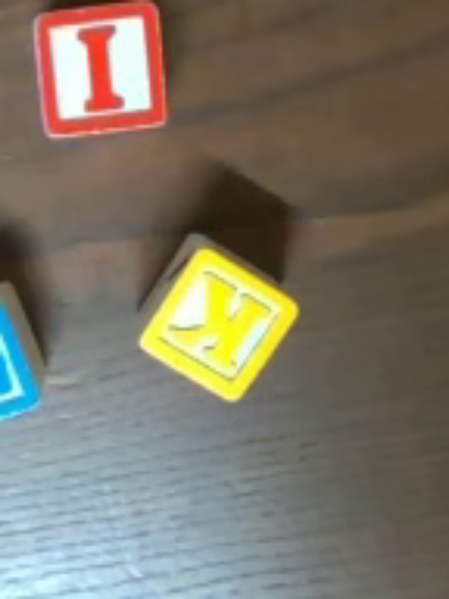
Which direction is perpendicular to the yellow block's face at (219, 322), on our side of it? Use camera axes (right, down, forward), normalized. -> [0.12, 0.18, -0.98]
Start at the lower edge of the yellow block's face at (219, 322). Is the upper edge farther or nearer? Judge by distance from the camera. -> nearer
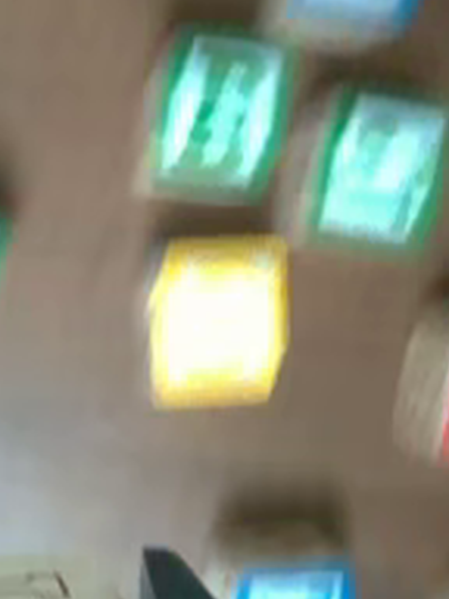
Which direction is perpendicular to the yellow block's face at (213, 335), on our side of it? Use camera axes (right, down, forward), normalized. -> [0.22, 0.12, -0.97]
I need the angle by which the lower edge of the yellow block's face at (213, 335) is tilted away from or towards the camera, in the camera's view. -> away by 9°
